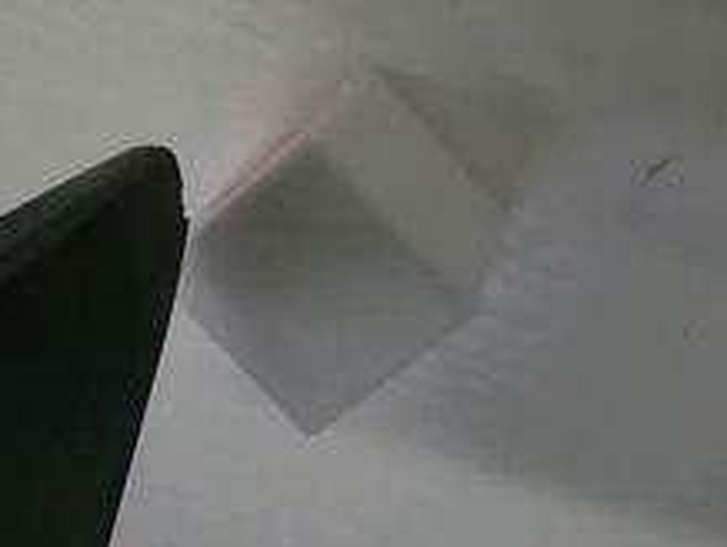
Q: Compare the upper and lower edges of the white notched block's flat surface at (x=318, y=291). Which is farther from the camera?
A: lower
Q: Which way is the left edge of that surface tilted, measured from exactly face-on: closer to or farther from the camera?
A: farther
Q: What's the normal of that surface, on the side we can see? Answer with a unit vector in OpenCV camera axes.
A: (-0.17, 0.43, -0.88)
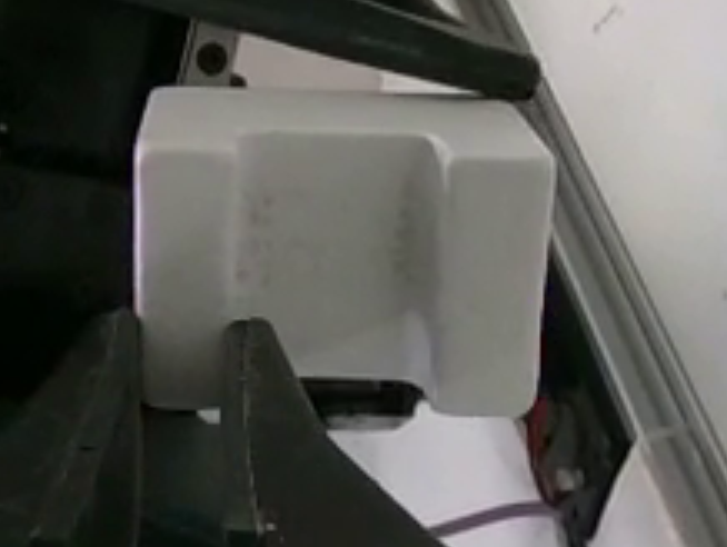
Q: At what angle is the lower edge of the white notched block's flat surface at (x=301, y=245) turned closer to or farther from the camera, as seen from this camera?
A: 14 degrees farther
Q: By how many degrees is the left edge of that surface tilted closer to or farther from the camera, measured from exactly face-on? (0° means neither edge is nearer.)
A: 10 degrees closer
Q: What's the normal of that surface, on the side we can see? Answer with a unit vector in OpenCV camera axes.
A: (0.21, 0.26, -0.94)
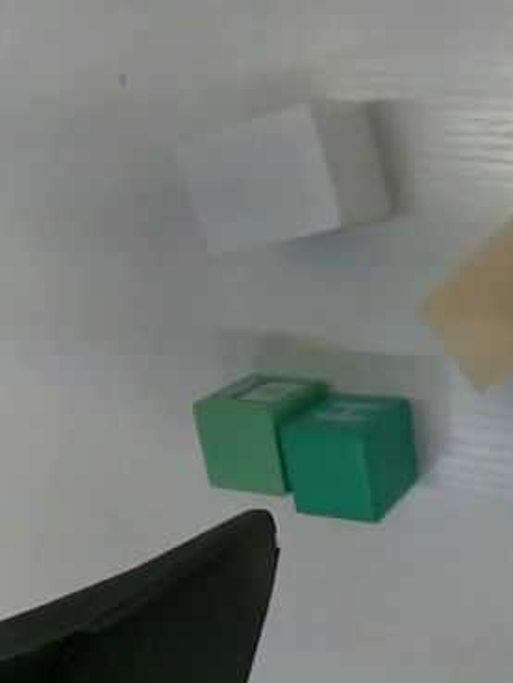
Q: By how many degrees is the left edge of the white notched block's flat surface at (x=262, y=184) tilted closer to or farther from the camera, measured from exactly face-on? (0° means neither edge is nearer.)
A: 37 degrees farther
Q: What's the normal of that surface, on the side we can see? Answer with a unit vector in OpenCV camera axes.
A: (-0.60, 0.27, -0.75)
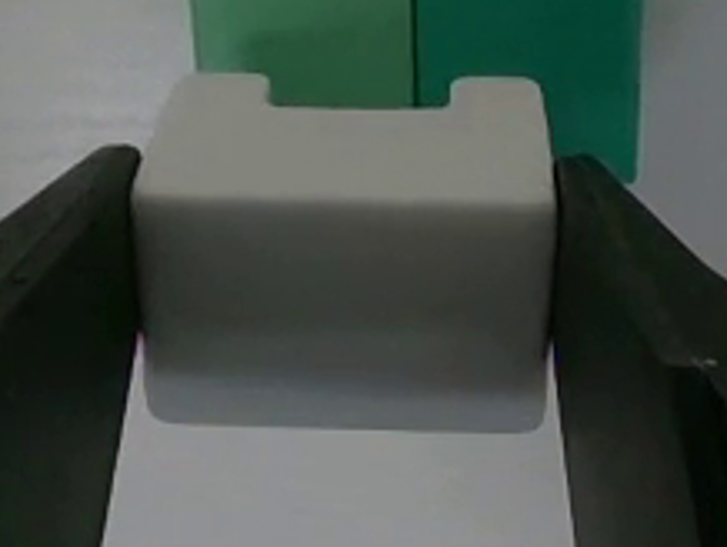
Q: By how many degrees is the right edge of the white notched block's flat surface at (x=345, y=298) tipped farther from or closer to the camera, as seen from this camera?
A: 5 degrees closer
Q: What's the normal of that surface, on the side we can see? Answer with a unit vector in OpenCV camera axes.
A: (-0.06, 0.55, -0.83)
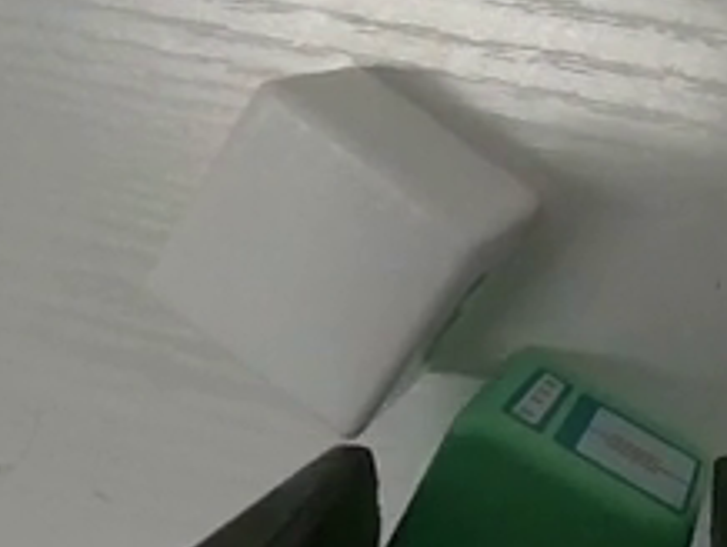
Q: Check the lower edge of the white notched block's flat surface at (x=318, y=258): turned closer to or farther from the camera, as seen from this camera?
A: farther
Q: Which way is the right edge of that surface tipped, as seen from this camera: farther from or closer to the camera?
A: closer
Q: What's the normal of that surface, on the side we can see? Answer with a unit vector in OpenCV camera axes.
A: (-0.32, 0.20, -0.93)
